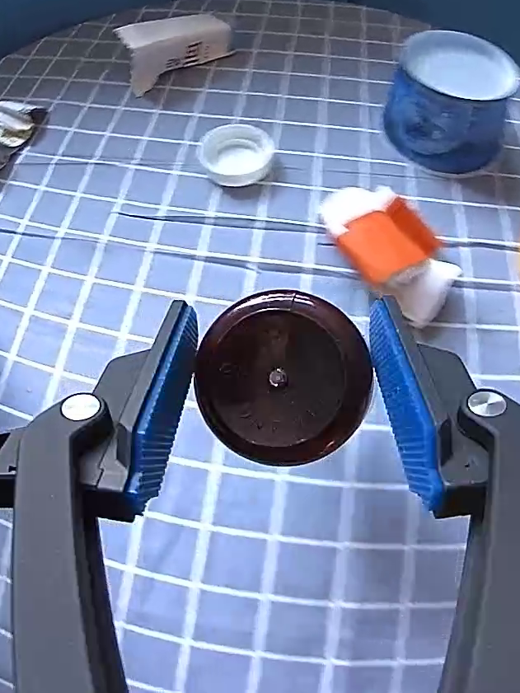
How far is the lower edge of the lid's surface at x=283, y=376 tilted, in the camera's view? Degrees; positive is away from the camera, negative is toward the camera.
7
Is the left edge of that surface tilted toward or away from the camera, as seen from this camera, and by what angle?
7 degrees away
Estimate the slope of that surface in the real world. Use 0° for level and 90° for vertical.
28 degrees
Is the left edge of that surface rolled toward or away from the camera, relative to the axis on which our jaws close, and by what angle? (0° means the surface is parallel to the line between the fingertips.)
7 degrees away
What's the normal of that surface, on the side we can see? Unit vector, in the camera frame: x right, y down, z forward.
[-0.17, 0.07, -0.98]
